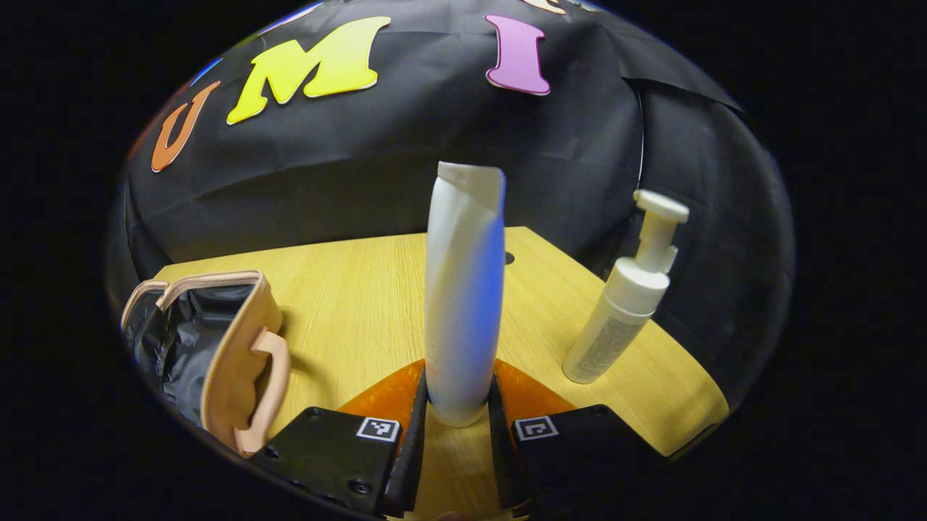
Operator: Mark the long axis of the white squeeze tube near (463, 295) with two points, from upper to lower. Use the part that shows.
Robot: (470, 163) and (456, 426)
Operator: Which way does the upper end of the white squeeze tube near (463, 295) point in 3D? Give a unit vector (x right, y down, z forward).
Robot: x=0.04, y=-0.98, z=-0.19
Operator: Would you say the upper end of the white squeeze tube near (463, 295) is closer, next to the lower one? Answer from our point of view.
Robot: Yes.
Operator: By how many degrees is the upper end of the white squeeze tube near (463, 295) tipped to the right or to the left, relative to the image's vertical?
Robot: 3 degrees right.
